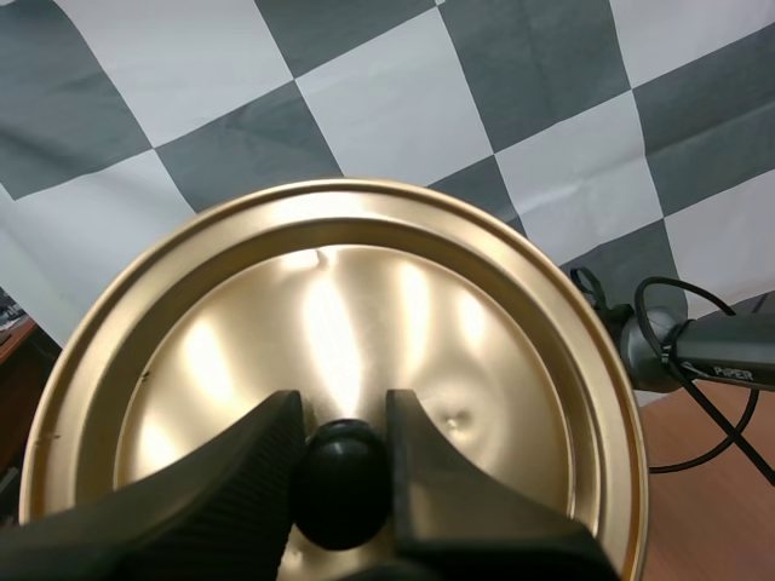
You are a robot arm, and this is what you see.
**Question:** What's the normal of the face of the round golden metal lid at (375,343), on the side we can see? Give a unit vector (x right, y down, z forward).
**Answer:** (0.01, -0.14, -0.99)

